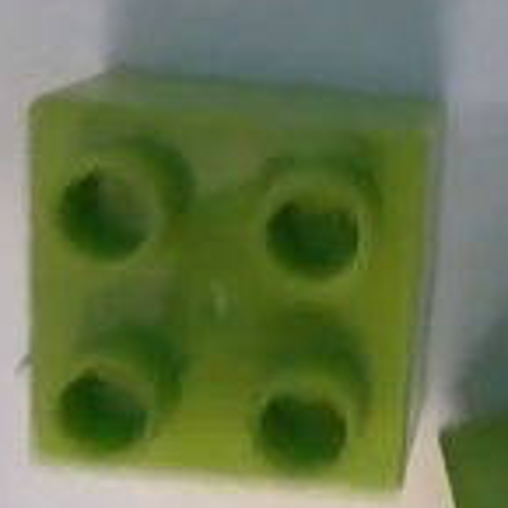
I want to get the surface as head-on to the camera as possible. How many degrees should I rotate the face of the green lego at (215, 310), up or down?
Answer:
Turn it up by 13 deg.
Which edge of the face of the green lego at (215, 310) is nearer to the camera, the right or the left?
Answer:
The right edge.
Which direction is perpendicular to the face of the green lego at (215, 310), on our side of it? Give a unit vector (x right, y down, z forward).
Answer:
x=-0.17, y=0.18, z=-0.97
